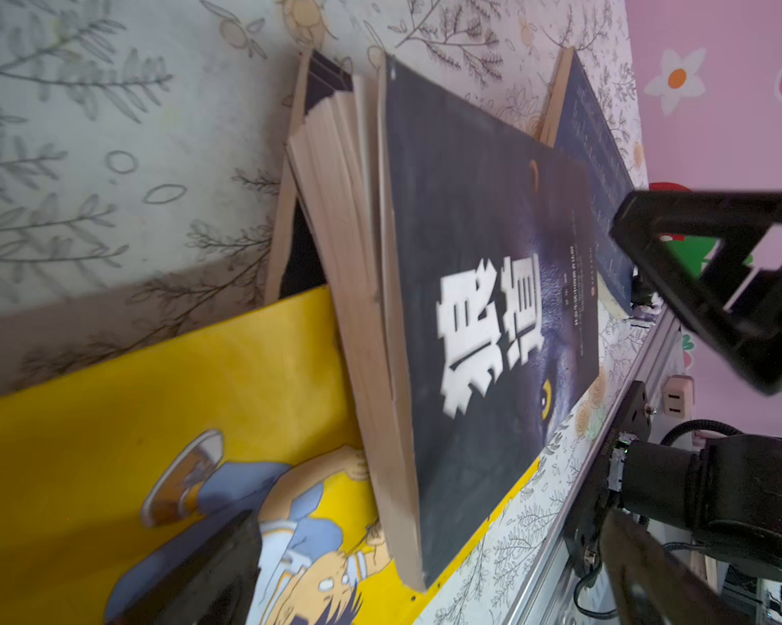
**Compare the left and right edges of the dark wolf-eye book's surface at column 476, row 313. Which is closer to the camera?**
left

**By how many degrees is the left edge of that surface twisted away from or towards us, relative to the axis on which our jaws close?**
towards by 51 degrees

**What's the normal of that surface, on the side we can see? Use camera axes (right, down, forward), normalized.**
x=0.71, y=0.02, z=-0.71

